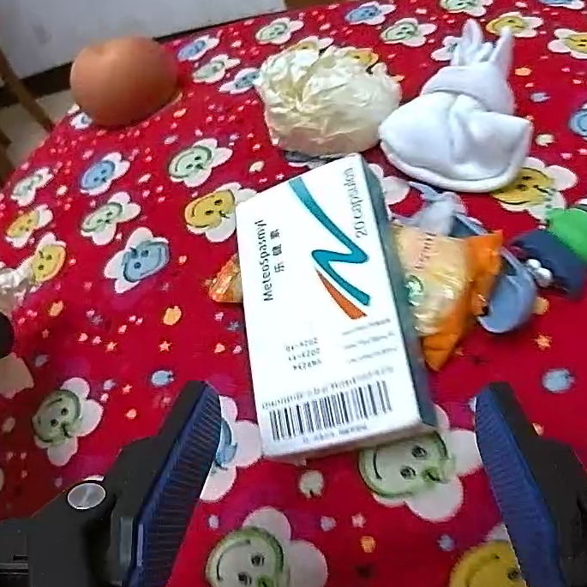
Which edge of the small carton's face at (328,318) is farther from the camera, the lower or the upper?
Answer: The upper edge
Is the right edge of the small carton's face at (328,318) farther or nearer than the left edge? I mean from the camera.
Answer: Nearer
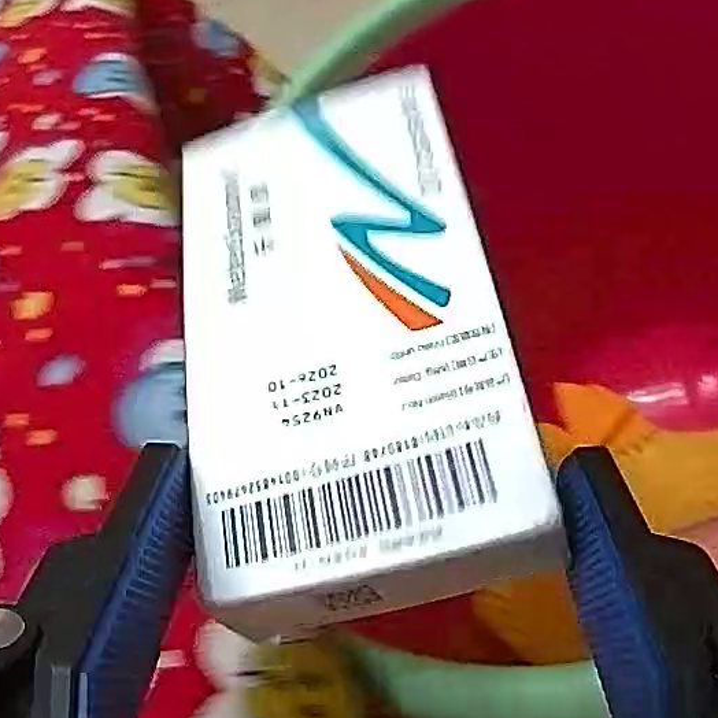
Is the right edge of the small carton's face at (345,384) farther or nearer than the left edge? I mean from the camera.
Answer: Nearer
